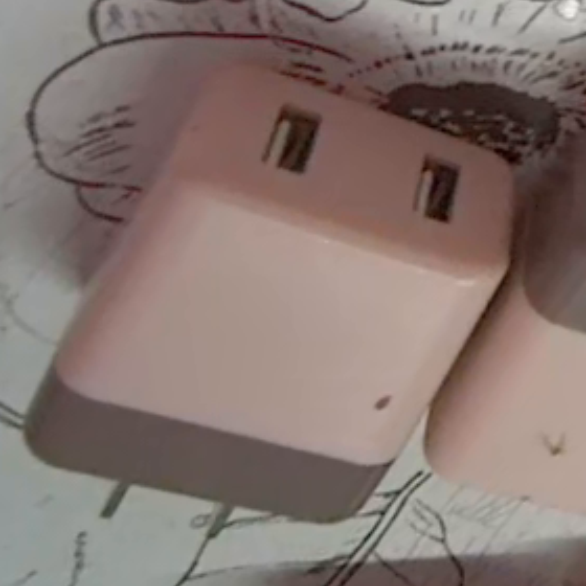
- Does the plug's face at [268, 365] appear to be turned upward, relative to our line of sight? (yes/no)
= No.
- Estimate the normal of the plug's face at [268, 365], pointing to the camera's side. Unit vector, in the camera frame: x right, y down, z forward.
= x=-0.14, y=0.62, z=-0.77
